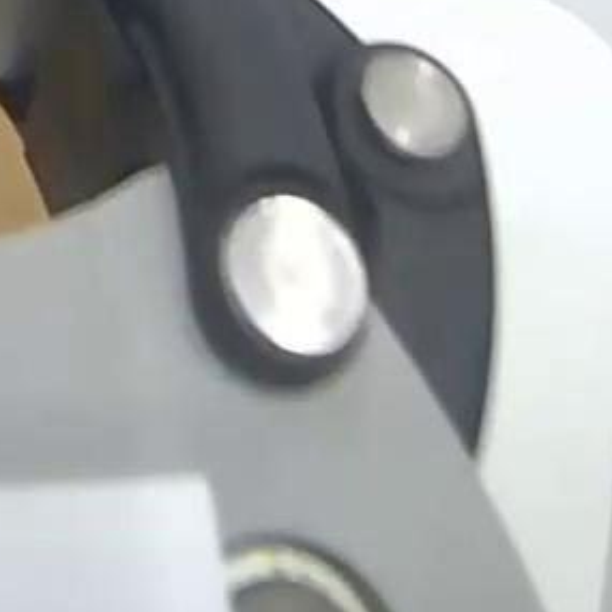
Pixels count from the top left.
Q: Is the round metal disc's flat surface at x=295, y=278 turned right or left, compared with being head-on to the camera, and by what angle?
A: 18° right
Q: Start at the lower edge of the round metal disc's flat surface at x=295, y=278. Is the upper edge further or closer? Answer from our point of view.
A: further
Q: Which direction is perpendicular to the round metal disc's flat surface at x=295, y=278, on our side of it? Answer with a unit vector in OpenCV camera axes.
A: (0.29, -0.34, -0.89)
